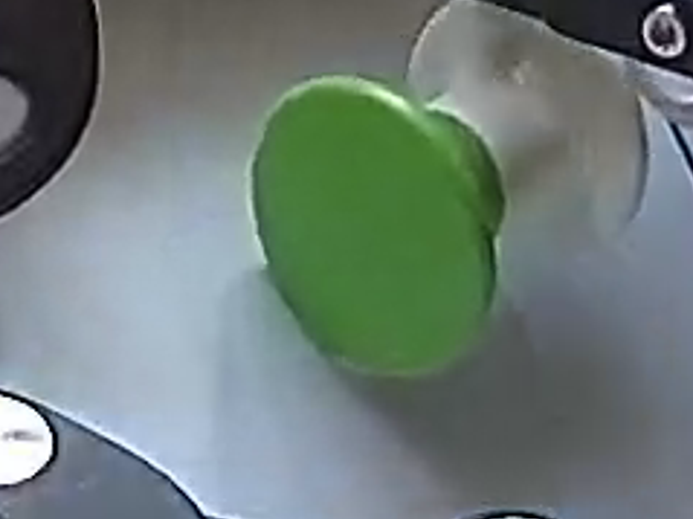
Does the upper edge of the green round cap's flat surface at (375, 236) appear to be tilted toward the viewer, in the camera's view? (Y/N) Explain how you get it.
Normal (right, down, forward): [-0.54, 0.45, -0.71]
Result: Y
